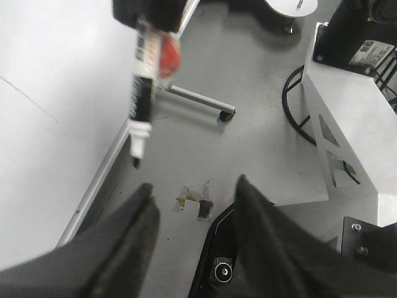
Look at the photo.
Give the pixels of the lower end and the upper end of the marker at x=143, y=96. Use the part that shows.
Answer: x=134, y=167 and x=151, y=20
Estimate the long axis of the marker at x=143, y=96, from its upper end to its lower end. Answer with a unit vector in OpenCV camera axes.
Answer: (-0.15, 0.96, 0.25)
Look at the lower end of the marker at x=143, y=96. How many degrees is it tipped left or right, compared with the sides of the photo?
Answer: 6° left
